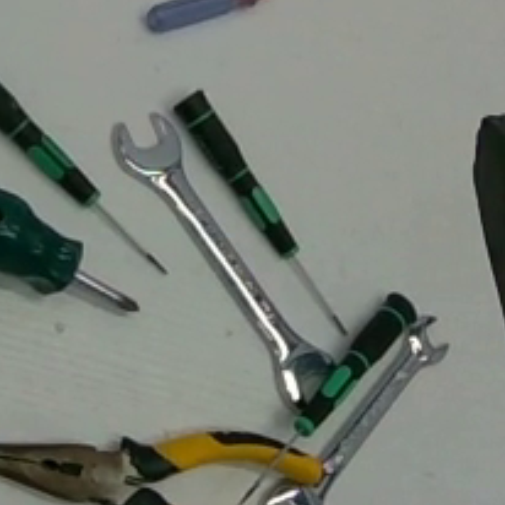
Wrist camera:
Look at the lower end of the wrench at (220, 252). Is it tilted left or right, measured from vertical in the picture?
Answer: Right
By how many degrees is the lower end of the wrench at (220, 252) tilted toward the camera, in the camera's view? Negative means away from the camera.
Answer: -6
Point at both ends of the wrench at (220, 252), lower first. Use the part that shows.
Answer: (318, 394) and (127, 117)
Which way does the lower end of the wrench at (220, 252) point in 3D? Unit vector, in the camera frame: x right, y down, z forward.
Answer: x=0.57, y=0.81, z=0.12
